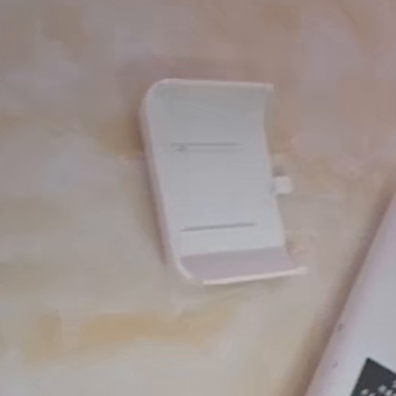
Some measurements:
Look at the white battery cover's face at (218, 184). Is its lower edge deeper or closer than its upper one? closer
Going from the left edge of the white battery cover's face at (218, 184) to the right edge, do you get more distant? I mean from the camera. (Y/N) Y
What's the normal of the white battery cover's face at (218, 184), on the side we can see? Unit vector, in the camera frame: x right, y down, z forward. (0.30, -0.19, -0.94)
